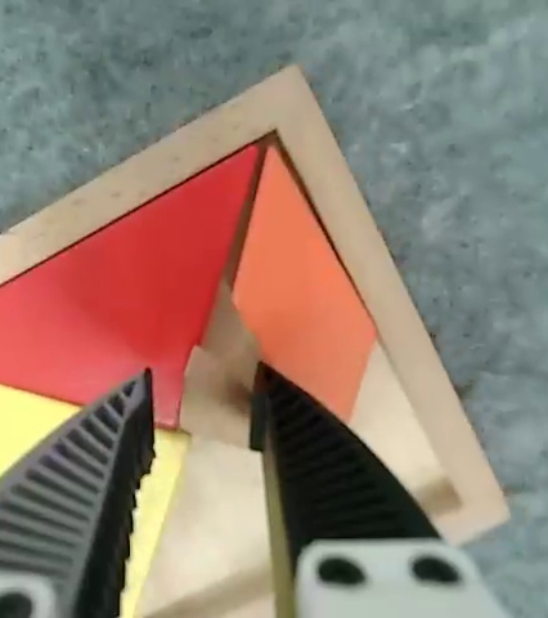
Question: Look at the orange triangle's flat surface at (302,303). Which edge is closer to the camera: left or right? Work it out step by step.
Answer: Normal (right, down, forward): (0.11, 0.24, -0.97)
Result: left

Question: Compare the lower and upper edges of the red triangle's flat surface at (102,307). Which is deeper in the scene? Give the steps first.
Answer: Normal (right, down, forward): (0.08, 0.23, -0.97)
Result: lower

